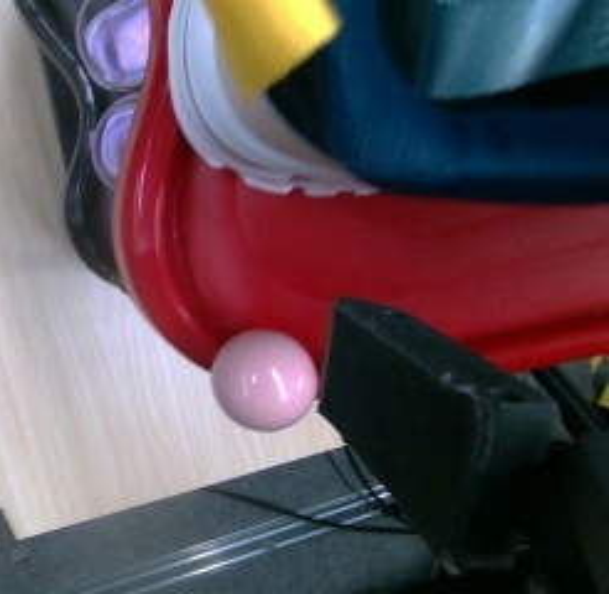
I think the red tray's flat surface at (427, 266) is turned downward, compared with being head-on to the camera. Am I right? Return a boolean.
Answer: true
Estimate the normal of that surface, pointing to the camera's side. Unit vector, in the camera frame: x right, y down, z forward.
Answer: (-0.06, 0.26, -0.96)
